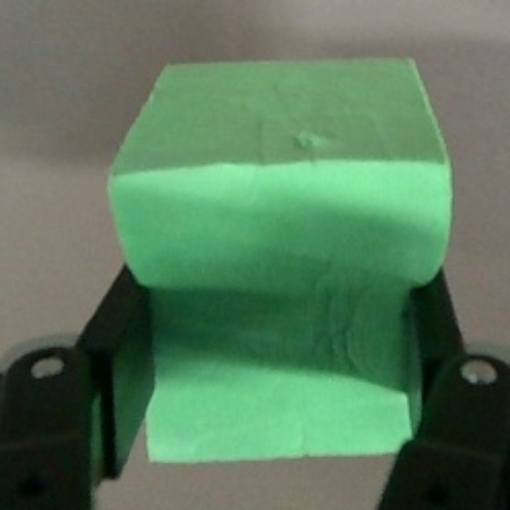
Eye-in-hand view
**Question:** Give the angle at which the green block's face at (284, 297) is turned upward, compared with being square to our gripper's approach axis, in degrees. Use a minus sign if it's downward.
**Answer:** -11

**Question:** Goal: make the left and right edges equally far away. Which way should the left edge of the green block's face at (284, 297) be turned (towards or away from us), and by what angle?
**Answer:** turn it towards us by 1 deg

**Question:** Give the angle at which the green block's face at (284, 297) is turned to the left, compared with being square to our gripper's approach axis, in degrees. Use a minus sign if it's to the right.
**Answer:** -2

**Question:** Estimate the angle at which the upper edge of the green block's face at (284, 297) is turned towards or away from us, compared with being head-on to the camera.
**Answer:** towards us by 35 deg

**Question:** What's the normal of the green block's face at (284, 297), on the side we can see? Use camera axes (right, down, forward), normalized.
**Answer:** [-0.05, 0.53, -0.85]

